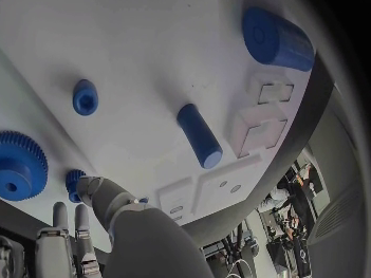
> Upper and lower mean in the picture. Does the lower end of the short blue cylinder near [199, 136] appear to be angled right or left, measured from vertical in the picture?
right
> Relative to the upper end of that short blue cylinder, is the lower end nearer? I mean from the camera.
yes
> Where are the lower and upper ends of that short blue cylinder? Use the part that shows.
[215, 166] and [182, 108]
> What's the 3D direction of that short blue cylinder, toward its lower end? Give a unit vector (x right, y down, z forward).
(0.45, 0.69, -0.57)
